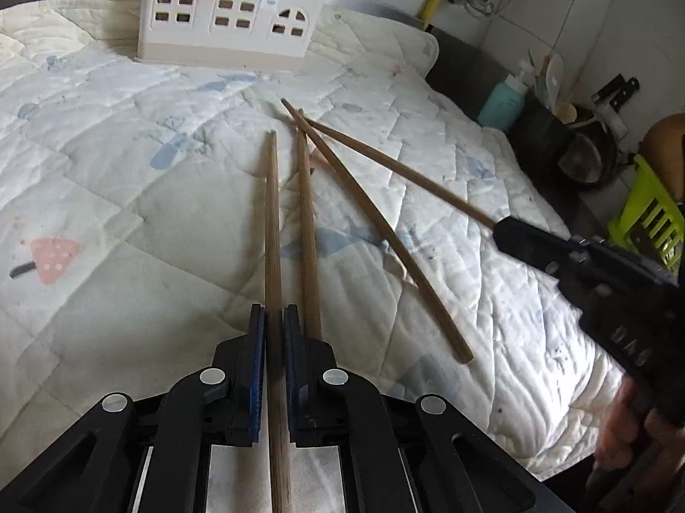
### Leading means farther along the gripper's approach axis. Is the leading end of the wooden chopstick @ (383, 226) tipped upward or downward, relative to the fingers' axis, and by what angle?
Up by 41 degrees.

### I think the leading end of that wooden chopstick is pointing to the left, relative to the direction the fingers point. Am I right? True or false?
True.

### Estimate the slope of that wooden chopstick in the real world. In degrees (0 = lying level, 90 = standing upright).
1 degree.

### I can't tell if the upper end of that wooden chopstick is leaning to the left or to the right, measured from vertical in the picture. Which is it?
Left.

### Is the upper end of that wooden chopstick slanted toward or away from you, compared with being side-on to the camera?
Away.

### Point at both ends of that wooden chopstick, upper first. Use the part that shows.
(282, 99) and (469, 362)

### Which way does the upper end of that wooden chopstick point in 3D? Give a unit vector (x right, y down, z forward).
[-0.49, -0.79, 0.36]

